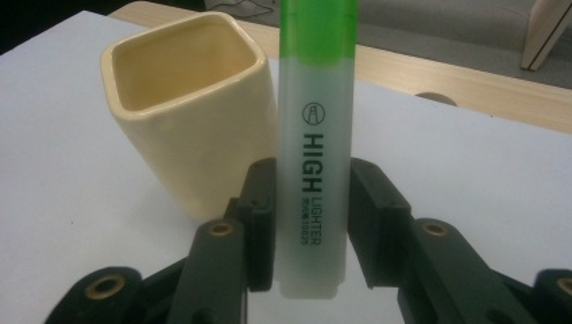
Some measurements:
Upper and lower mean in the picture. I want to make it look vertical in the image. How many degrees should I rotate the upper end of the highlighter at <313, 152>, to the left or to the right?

turn it 3° to the left

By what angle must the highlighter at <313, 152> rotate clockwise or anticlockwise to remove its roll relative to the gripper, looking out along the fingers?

turn it 2° anticlockwise

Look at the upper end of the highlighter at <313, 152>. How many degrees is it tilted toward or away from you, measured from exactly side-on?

8° toward me

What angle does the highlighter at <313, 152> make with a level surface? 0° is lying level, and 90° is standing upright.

45°

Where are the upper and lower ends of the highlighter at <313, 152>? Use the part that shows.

<322, 0> and <304, 299>

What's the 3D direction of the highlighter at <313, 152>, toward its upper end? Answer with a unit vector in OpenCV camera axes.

(0.05, -0.99, -0.15)

